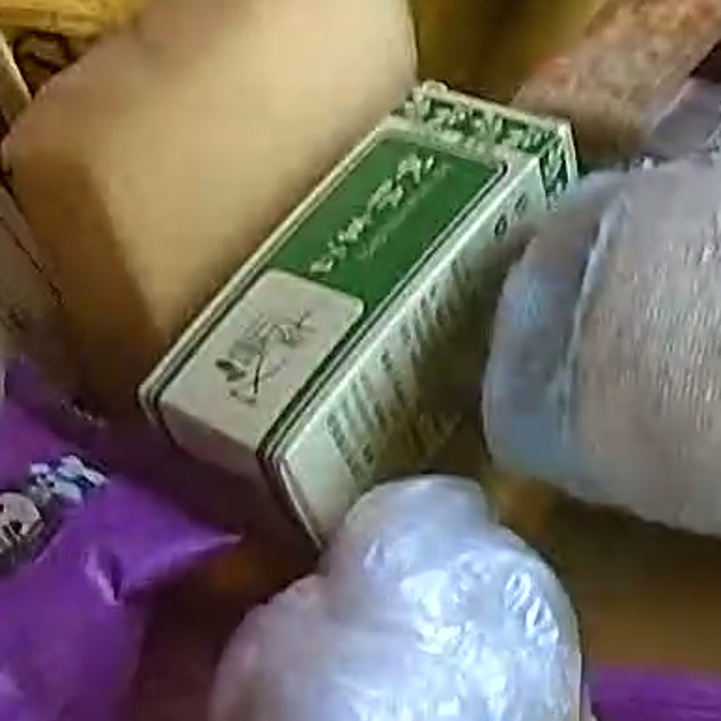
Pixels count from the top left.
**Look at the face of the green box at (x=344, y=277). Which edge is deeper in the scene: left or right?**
left

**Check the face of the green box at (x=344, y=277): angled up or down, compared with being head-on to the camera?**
up

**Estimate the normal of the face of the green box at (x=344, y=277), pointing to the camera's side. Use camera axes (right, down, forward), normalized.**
[-0.27, -0.63, -0.73]

